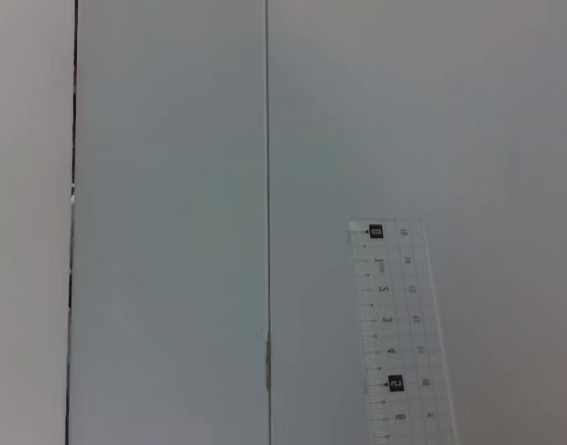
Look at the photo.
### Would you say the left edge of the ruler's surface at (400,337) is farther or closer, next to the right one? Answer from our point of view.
farther

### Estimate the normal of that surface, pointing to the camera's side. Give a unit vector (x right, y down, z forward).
[-0.68, -0.05, -0.73]

